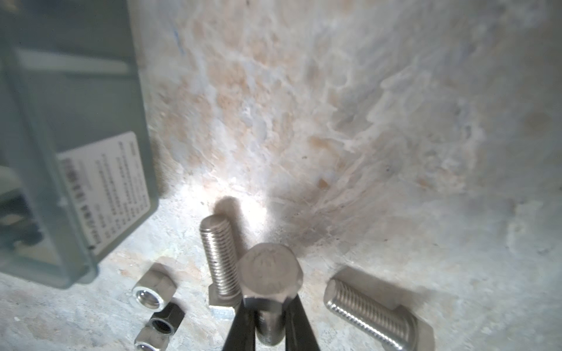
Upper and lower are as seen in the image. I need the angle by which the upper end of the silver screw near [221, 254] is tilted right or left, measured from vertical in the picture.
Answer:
12 degrees left.
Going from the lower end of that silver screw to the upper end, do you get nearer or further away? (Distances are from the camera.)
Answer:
Nearer.
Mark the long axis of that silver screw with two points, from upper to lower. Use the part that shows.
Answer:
[213, 214] and [230, 298]
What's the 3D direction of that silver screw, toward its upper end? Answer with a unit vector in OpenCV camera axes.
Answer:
[-0.11, -0.97, -0.22]
